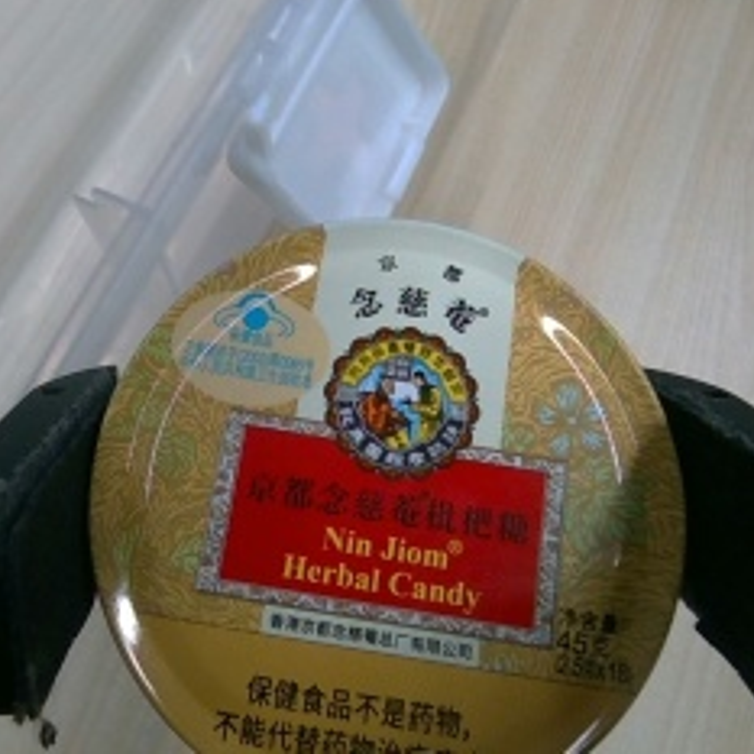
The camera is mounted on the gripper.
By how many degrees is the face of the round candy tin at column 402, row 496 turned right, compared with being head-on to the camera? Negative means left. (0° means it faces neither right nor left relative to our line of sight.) 6
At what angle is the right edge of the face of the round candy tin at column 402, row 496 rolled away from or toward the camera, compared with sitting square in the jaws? 2 deg toward
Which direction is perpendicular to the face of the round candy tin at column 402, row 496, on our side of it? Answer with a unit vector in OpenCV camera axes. x=0.06, y=-0.16, z=-0.99
